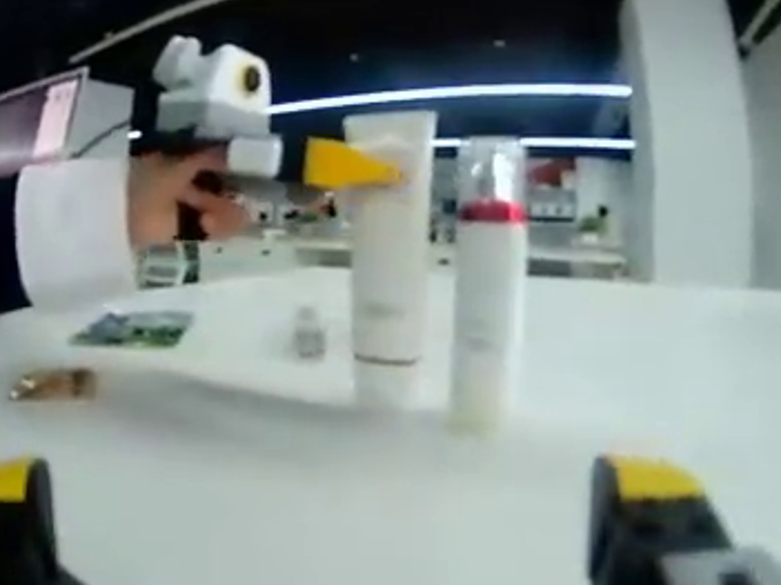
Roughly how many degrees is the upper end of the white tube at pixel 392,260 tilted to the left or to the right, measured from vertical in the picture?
to the right by 4°

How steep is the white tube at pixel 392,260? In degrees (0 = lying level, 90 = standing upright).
87°

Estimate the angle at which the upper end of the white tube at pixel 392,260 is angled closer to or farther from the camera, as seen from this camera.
closer to the camera by 4°

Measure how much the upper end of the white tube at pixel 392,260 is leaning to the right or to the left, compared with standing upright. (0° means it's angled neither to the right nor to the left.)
to the right by 3°

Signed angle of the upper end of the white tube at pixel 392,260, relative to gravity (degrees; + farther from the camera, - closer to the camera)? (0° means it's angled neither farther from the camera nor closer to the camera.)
1

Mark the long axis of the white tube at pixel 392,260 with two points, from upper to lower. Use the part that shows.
400,111 and 380,409

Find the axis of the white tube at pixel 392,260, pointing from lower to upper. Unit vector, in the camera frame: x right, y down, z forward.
[0.07, -0.99, -0.13]

